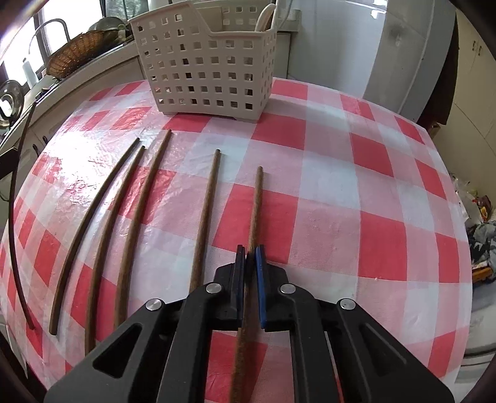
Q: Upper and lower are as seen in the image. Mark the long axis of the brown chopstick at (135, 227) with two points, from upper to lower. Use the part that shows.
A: (171, 129) and (119, 329)
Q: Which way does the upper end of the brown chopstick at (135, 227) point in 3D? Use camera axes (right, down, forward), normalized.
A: (0.03, -0.86, 0.51)
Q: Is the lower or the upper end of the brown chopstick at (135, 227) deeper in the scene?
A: Upper.
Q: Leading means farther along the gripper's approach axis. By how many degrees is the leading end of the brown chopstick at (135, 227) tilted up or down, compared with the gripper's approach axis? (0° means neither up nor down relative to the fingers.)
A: 46° up.
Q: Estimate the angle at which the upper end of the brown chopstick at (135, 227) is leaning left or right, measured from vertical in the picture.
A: 14° right.
